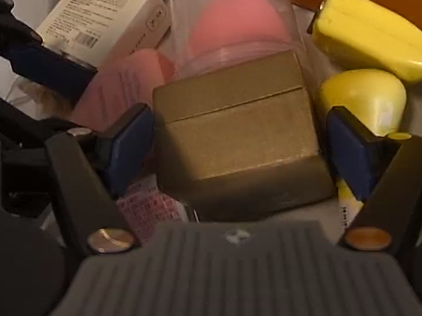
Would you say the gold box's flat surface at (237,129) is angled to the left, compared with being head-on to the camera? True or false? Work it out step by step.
Normal (right, down, forward): [-0.31, -0.22, -0.92]
Result: True.
